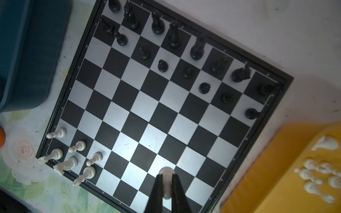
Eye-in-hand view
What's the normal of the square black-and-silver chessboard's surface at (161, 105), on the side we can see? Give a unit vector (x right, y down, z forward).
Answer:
[-0.06, 0.03, -1.00]
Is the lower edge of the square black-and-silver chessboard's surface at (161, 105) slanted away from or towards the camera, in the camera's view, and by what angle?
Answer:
2 degrees away from the camera
